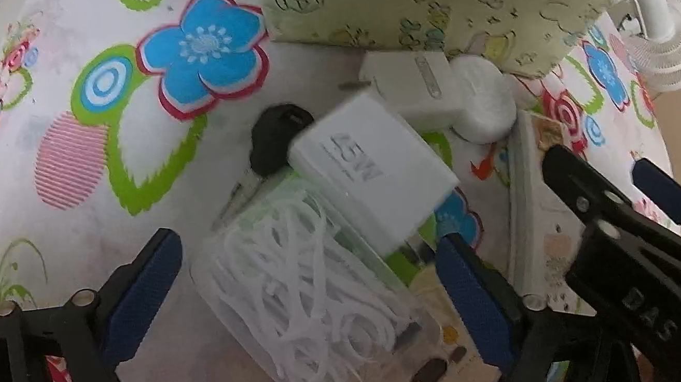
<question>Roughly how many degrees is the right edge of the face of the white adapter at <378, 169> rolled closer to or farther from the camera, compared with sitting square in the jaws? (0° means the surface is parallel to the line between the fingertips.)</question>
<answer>3° farther</answer>
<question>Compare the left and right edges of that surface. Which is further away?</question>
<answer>right</answer>
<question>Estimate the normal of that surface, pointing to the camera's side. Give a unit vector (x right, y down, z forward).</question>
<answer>x=0.16, y=-0.25, z=-0.96</answer>
